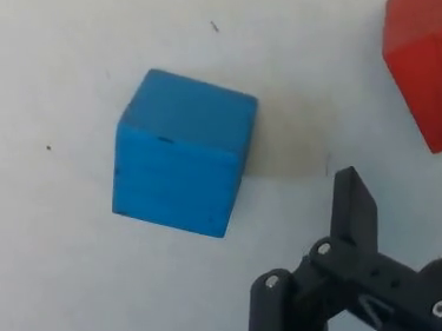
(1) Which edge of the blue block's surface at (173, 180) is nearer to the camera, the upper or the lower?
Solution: the upper edge
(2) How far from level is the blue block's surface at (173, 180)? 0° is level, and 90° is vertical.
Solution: 1 deg
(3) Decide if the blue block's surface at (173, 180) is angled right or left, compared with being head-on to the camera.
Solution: left
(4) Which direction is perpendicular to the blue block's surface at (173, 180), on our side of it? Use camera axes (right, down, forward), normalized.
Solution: x=-0.21, y=0.59, z=-0.78
